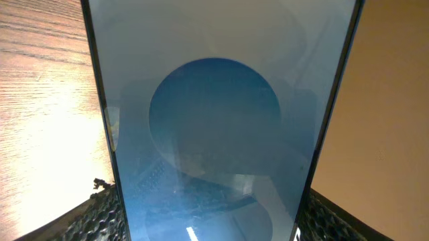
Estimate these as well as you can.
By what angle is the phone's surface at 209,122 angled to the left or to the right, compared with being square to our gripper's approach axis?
Right by 2°
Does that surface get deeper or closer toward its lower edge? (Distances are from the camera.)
Deeper
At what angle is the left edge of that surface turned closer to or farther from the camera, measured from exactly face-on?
0°
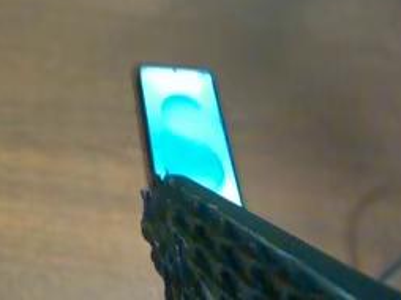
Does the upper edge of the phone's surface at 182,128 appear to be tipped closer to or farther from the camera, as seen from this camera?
Farther
